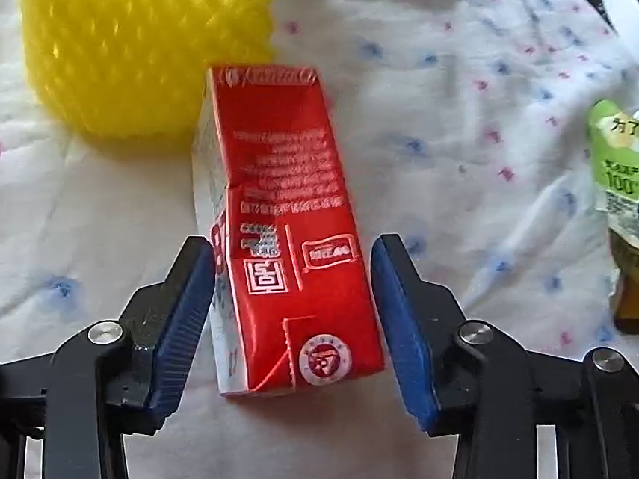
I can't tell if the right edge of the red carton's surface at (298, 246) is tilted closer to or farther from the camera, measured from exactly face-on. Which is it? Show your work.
Normal (right, down, forward): [0.21, -0.27, -0.94]
Result: Farther
